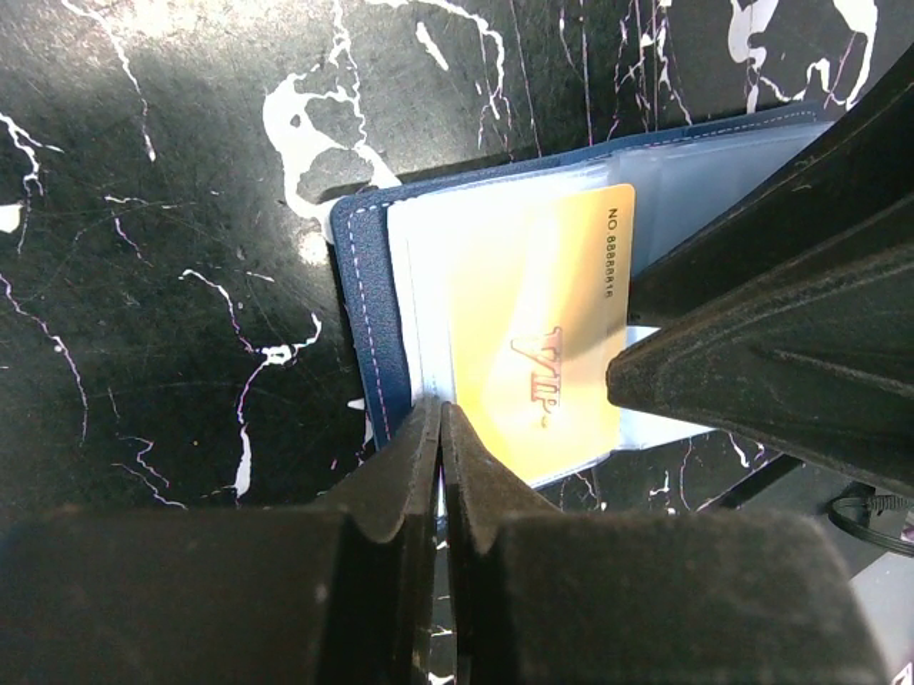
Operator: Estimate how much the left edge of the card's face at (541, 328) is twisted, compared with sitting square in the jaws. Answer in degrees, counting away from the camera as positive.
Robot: -21
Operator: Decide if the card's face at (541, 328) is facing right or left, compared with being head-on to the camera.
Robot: Right
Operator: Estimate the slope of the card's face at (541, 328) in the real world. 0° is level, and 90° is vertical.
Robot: 4 deg
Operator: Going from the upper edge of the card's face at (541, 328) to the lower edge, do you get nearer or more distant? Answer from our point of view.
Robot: More distant
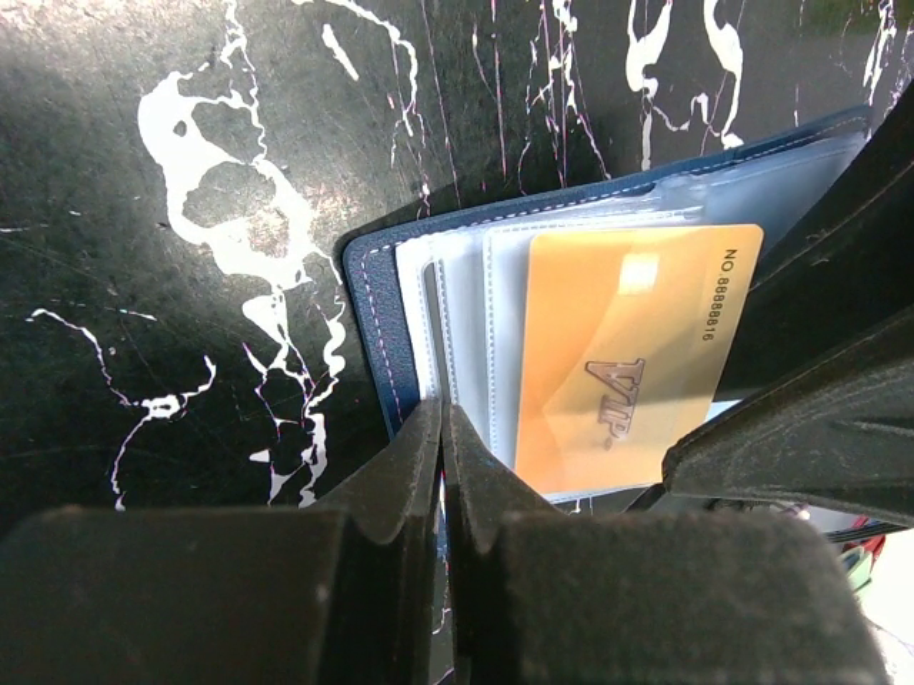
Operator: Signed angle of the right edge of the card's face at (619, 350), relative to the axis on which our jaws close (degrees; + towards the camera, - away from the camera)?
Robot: -3
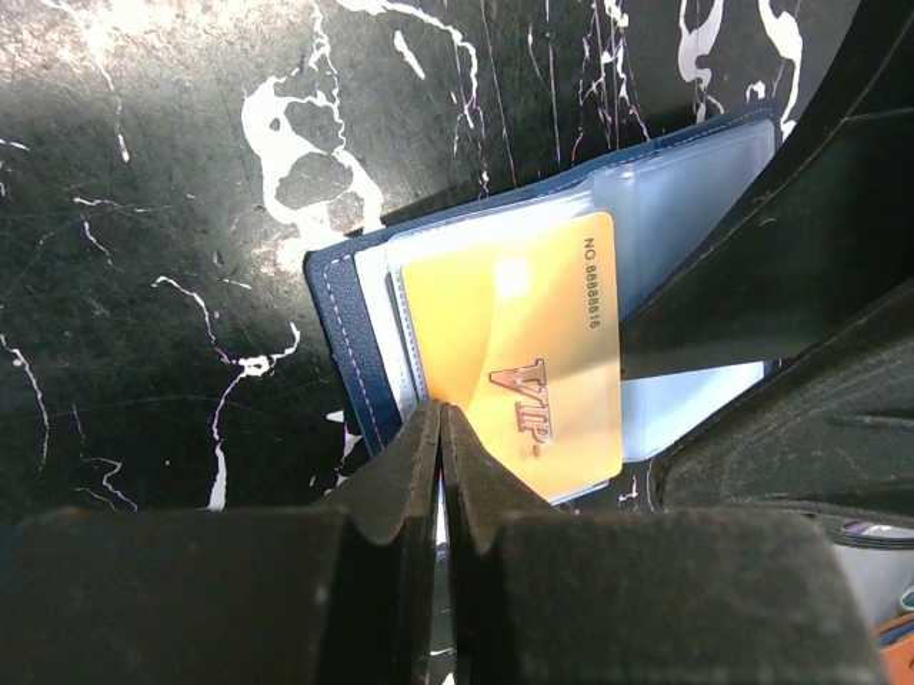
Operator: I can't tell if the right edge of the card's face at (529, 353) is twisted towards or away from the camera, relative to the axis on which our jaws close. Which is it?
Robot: Away
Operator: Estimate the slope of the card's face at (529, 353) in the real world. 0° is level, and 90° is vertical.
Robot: 18 deg
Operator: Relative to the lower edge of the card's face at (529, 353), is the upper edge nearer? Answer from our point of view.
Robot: Yes
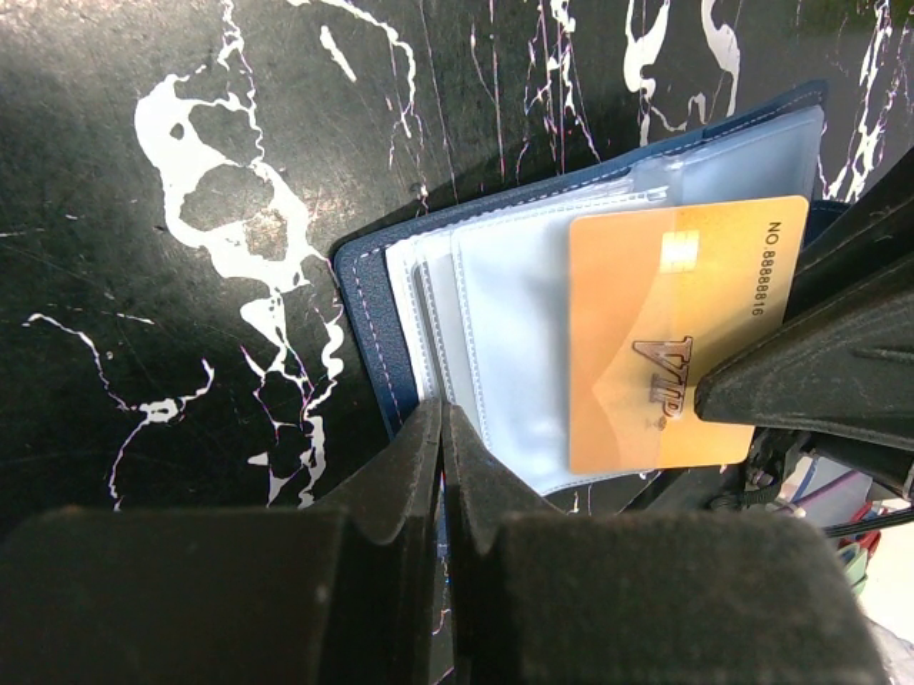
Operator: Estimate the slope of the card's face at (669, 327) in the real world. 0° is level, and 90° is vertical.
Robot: 46 deg
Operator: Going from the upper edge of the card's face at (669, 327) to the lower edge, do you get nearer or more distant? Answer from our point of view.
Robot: More distant
